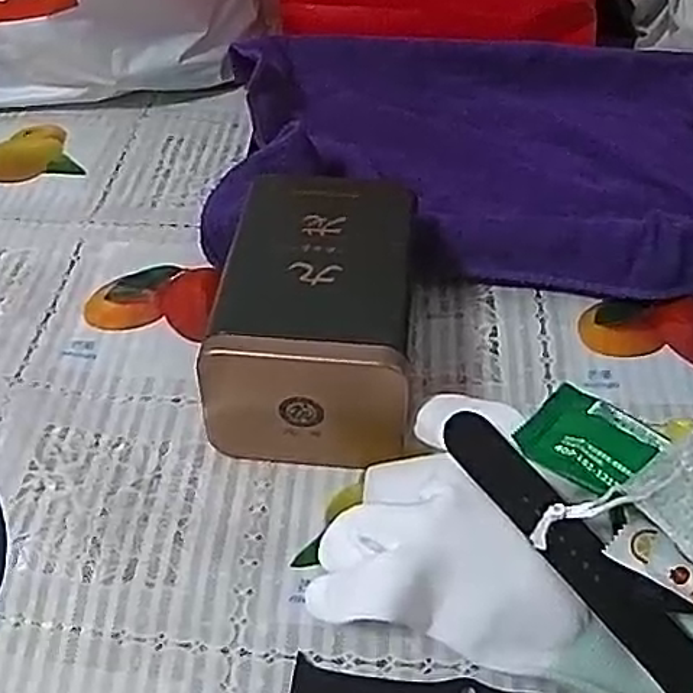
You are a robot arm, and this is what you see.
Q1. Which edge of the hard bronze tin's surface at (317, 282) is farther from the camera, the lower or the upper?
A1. the upper edge

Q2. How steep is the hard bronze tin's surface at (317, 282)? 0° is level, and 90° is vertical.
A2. 1 deg

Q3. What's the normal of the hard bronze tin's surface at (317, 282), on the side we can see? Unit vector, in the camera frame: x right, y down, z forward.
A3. (0.00, -0.70, -0.71)

